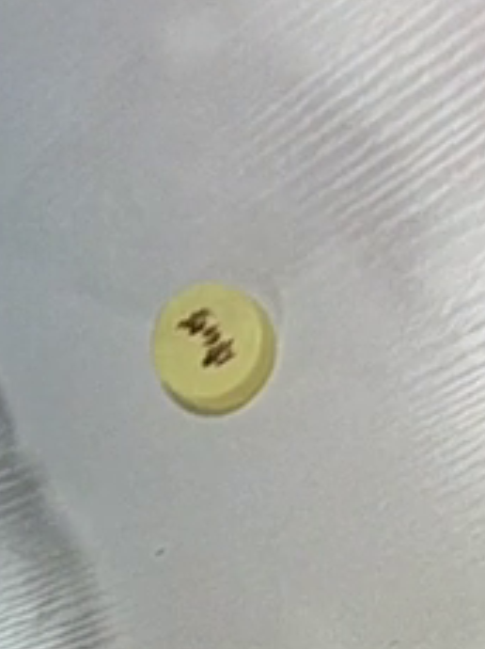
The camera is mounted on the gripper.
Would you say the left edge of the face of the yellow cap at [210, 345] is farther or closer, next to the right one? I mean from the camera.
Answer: farther
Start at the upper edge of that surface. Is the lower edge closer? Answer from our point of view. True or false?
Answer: true
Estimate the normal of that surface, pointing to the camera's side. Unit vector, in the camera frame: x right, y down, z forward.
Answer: [-0.37, -0.28, -0.89]
